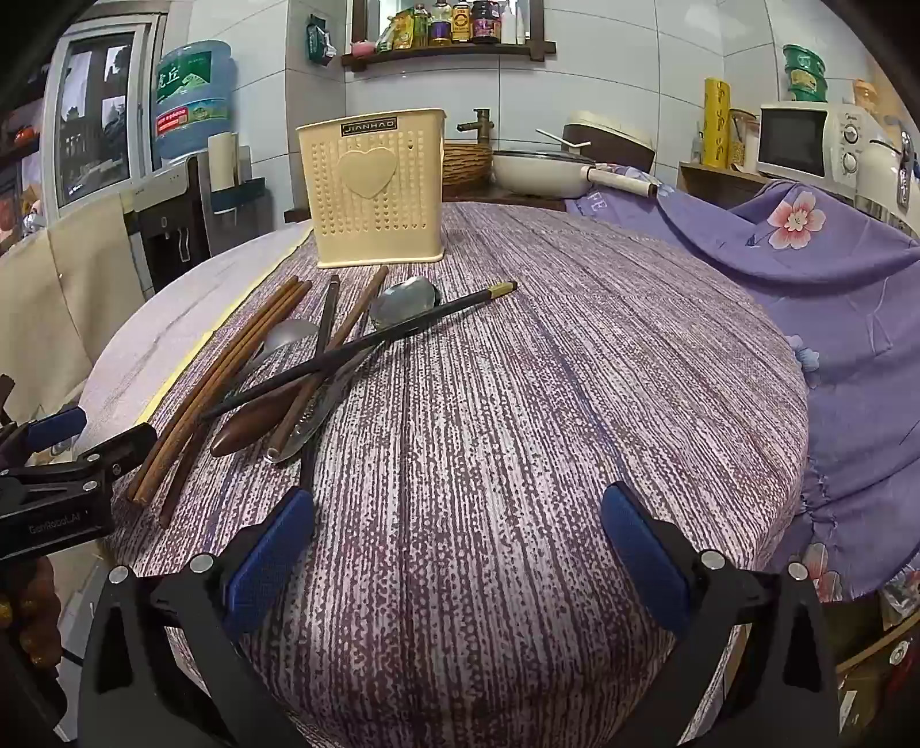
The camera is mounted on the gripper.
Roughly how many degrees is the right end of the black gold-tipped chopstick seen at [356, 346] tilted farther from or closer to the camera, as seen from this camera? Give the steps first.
Ends: right [517, 285]; left [203, 418]
Axis, left to right (right, down, forward): x=0.63, y=-0.37, z=0.69
Result: 39° farther
